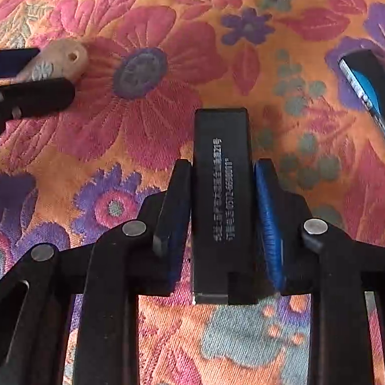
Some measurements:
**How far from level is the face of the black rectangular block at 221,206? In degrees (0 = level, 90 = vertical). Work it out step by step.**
Normal (right, down, forward): [-0.06, -0.36, -0.93]
Up: [-0.14, -0.30, -0.94]
Result: 5 degrees

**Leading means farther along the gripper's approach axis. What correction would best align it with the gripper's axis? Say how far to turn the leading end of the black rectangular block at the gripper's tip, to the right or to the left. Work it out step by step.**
Ends: upper 222,108; lower 223,304
Axis, lower to upper (right, down, forward): [0.05, -0.93, 0.36]
Fingers: [0.08, -0.56, 0.83]
Result: 0 degrees

